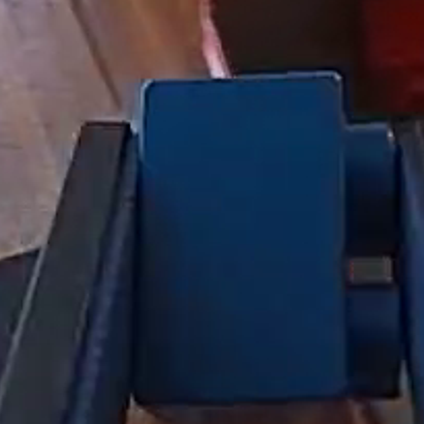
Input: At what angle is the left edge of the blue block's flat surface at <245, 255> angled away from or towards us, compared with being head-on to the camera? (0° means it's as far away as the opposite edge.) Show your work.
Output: Normal (right, down, forward): (-0.11, -0.33, -0.94)
Result: away from us by 5 degrees
